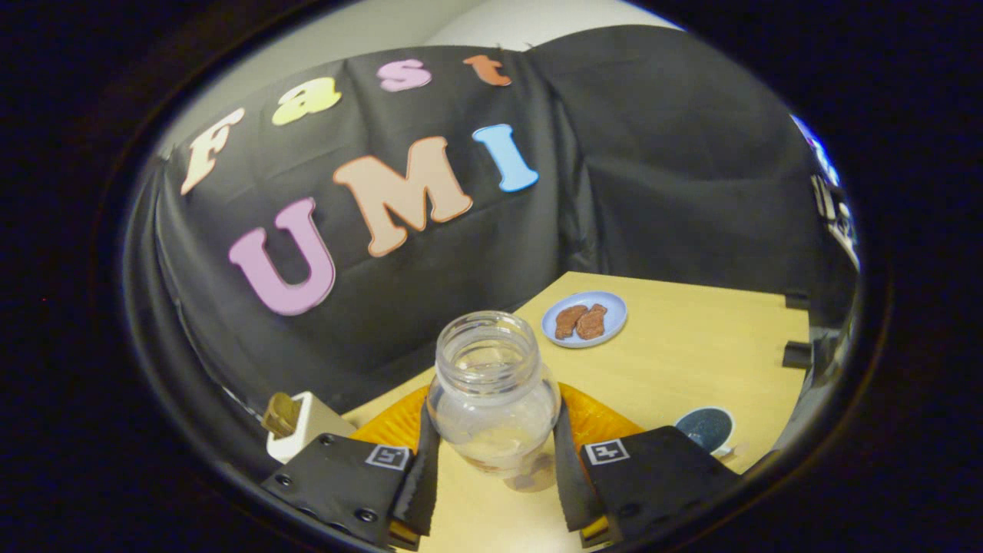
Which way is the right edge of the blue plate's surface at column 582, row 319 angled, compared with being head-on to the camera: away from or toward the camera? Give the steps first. Normal (right, down, forward): [-0.28, -0.89, -0.37]
Result: Toward the camera.
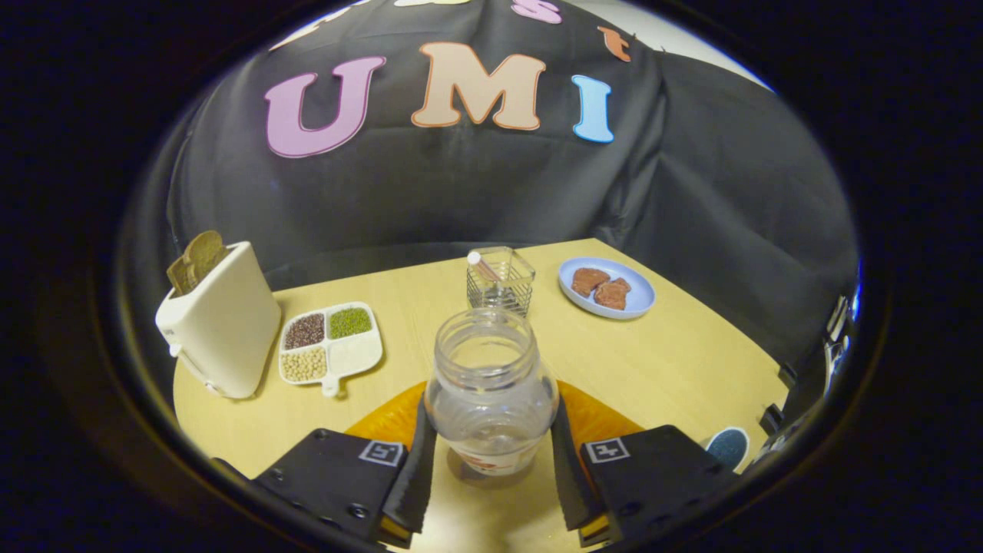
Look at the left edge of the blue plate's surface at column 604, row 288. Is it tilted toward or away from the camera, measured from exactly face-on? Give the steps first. Normal (right, down, forward): [0.14, -0.82, -0.56]
Result: Toward the camera.
